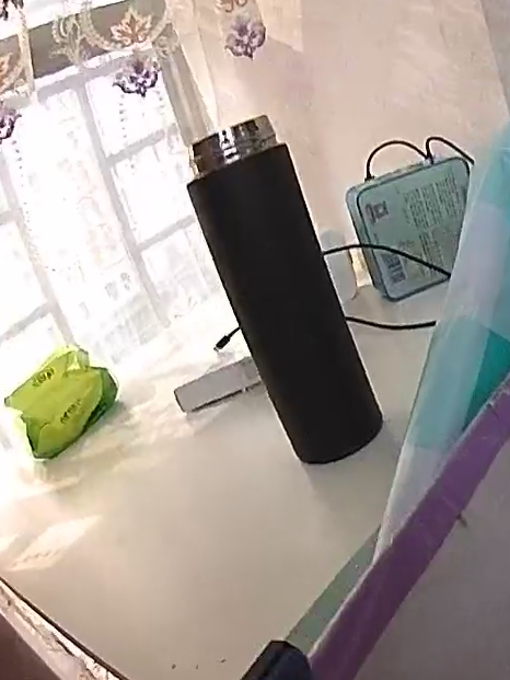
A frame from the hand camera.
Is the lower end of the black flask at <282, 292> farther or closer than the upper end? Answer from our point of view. Farther.
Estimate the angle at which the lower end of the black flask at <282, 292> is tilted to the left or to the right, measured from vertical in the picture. 20 deg right.
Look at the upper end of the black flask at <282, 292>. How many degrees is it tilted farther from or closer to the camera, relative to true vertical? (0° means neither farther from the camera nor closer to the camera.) 5 deg farther.
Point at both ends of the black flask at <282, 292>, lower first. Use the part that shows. <345, 457> and <228, 126>
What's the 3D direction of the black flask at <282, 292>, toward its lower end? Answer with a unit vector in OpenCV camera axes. x=0.38, y=0.90, z=0.21
